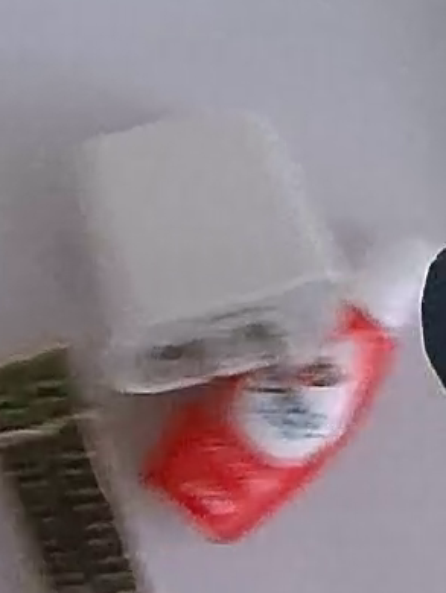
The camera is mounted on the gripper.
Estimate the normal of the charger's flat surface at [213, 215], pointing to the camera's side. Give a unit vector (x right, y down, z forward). [0.06, -0.51, -0.86]
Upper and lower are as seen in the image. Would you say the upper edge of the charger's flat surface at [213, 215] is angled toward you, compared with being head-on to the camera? No.
